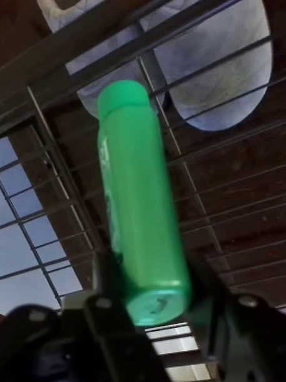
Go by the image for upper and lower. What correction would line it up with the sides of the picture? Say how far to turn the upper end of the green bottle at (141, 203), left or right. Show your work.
Ends: upper (119, 81); lower (162, 324)
Result: turn it 10 degrees right
